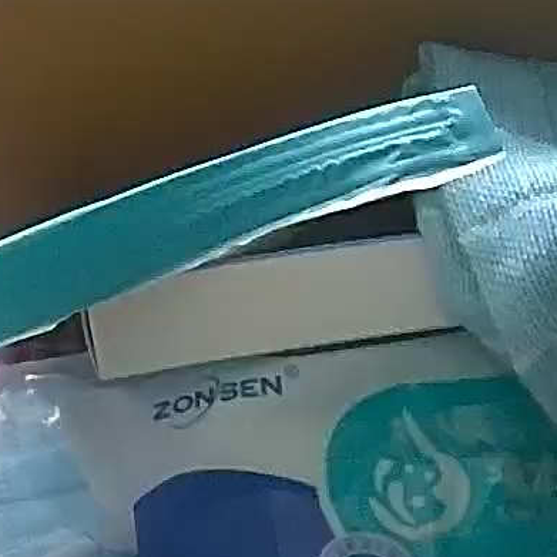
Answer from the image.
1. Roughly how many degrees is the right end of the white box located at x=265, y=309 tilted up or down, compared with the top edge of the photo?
up by 10 degrees
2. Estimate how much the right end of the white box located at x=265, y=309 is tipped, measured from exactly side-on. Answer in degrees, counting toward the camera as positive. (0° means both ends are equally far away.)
-4
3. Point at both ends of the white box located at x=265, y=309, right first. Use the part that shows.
x=441, y=279 and x=90, y=342
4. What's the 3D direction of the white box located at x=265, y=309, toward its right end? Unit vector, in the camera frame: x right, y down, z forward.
[0.98, -0.18, 0.08]
